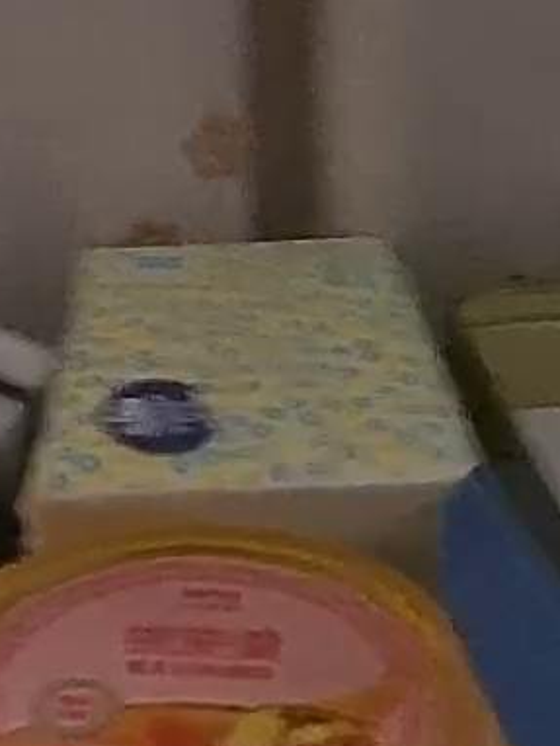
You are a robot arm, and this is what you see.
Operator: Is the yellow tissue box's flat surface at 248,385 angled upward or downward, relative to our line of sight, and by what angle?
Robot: 59 deg upward.
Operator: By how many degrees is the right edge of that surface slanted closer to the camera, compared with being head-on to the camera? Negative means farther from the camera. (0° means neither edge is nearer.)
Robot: 0
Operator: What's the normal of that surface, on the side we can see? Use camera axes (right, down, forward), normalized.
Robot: [0.01, -0.87, -0.50]
